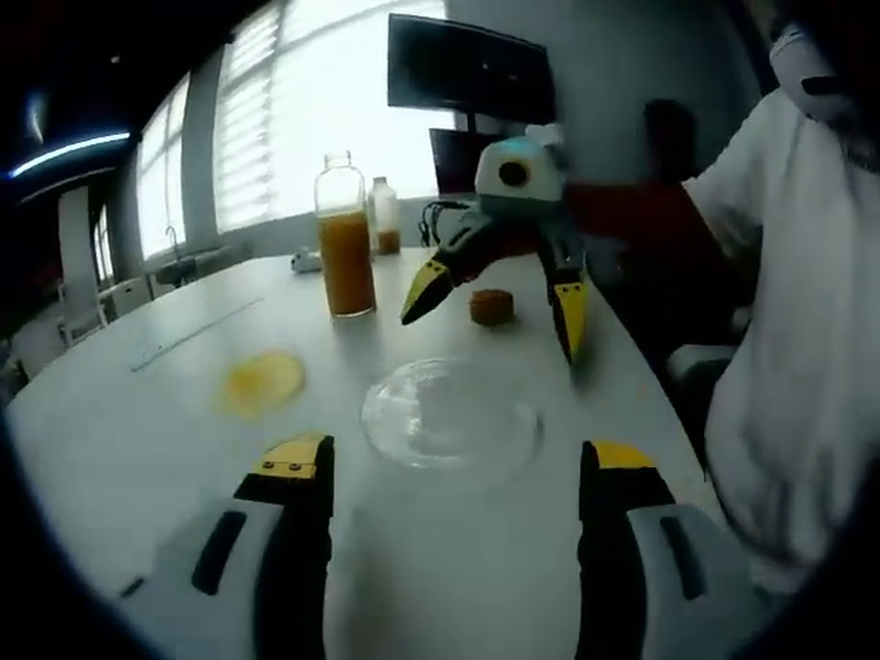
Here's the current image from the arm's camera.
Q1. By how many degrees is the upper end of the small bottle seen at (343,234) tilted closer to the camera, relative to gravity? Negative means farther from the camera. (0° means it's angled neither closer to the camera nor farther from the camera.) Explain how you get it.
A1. Ends: upper (337,153); lower (355,315)
Axis, lower to upper (right, down, forward): (-0.08, -0.93, -0.36)
Up: (-0.06, -0.90, -0.42)
Result: -4

